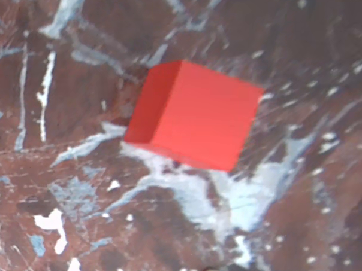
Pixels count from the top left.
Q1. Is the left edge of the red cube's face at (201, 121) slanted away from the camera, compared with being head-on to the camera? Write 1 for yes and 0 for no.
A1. 0

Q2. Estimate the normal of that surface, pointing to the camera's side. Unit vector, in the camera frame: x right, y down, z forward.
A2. [0.64, 0.04, -0.77]

